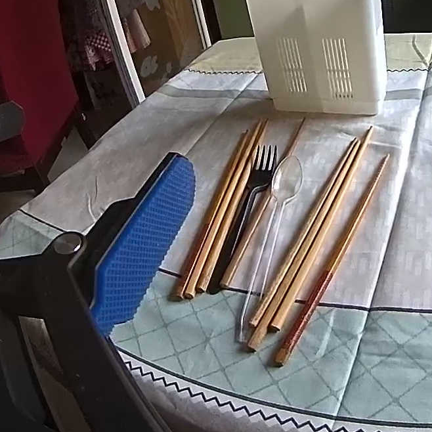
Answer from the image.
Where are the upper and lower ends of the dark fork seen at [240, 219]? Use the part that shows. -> [272, 145] and [209, 293]
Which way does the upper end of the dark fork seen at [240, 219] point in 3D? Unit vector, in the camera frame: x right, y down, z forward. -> (0.37, -0.74, 0.56)
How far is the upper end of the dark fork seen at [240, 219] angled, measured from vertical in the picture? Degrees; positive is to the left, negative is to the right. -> -23
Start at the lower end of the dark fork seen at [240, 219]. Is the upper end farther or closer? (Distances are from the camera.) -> Farther.
